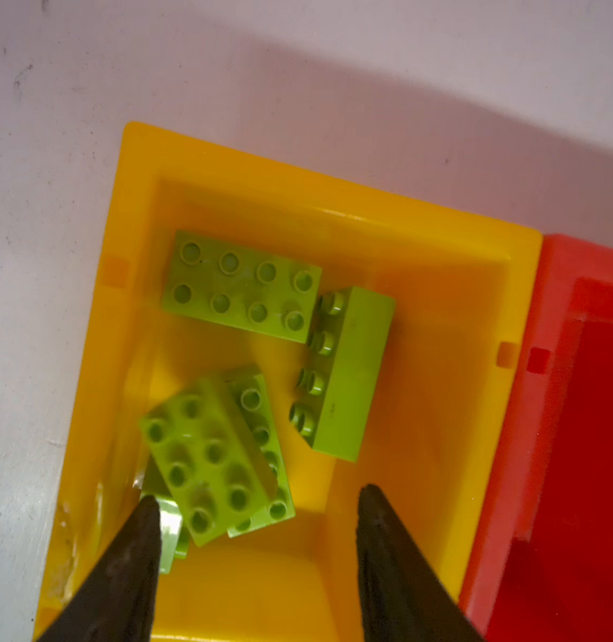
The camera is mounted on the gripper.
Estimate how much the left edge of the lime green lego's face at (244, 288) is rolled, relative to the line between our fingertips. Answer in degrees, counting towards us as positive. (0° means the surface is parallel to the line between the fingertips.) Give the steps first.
Normal (right, down, forward): (0.30, 0.12, -0.95)
Line between the fingertips: (0.98, -0.01, 0.20)
Result: 6
